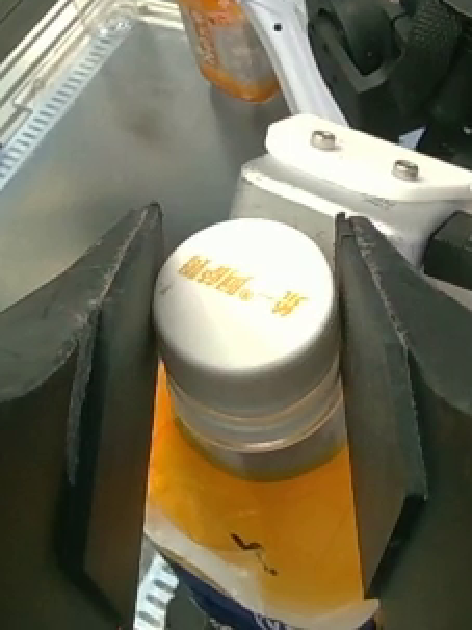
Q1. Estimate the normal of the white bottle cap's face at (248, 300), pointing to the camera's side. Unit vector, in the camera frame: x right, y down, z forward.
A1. (-0.10, -0.51, -0.86)

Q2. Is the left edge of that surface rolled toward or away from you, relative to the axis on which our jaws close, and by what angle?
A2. 4° away from me

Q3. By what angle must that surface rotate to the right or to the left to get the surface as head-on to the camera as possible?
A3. Turn it 6° to the right

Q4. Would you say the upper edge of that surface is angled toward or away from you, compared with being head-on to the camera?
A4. Away from me

